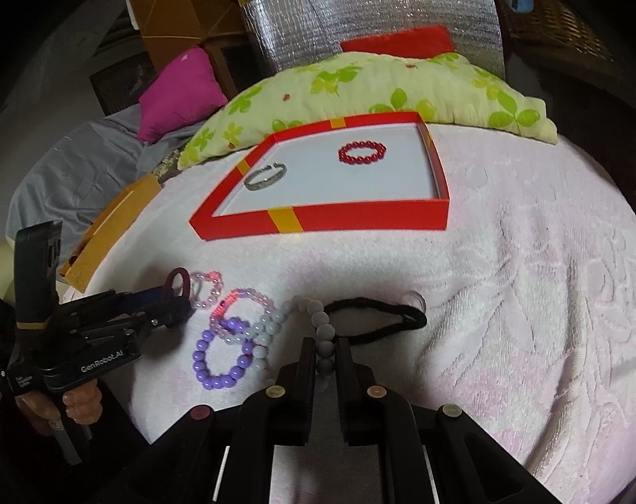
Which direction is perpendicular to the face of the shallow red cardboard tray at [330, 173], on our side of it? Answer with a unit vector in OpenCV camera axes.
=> [-0.27, -0.67, -0.69]
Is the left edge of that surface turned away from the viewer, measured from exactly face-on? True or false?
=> true
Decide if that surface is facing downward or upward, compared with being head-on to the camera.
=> up
